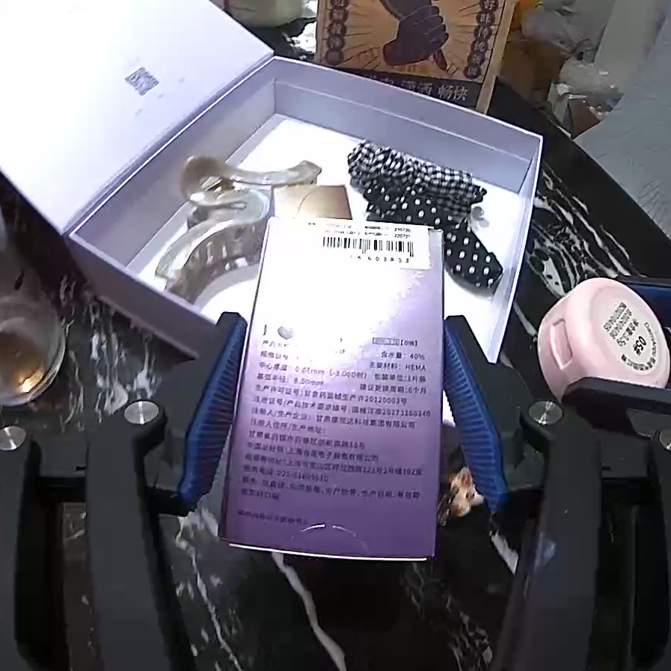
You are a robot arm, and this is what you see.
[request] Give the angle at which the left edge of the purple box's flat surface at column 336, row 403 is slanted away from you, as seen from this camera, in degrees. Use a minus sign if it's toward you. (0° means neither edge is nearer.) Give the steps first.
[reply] Normal (right, down, forward): x=0.02, y=-0.30, z=-0.96
Result: -1
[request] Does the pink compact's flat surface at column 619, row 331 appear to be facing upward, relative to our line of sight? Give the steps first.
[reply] Normal (right, down, forward): x=0.26, y=-0.43, z=-0.86
Result: Yep.
